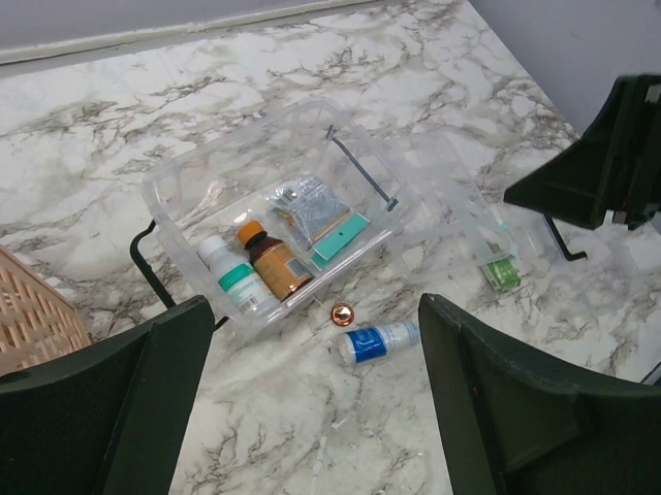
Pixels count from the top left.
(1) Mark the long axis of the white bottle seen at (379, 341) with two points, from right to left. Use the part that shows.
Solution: (419, 331) and (339, 351)
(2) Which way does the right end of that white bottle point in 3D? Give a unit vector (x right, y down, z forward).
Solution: (0.94, -0.16, 0.30)
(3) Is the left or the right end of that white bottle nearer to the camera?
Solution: Left
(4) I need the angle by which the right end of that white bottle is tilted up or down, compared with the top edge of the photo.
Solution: Up by 14 degrees
